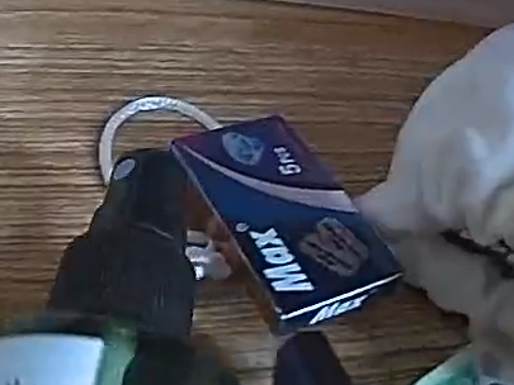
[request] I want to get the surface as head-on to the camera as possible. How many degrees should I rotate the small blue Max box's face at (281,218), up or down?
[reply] Turn it 44° down
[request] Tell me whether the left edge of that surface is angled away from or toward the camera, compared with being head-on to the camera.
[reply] Toward the camera
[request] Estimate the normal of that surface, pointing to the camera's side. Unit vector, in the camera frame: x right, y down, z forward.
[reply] x=0.18, y=-0.70, z=-0.69
